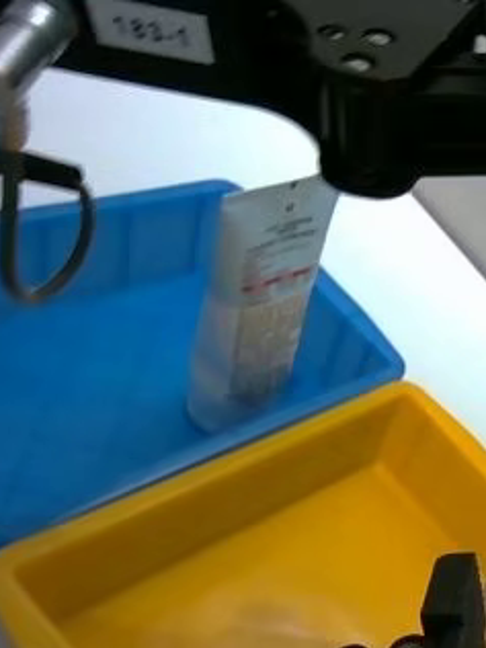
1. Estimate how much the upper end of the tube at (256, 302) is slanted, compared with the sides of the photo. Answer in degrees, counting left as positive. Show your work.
Ends: upper (294, 168); lower (220, 434)
Result: -16
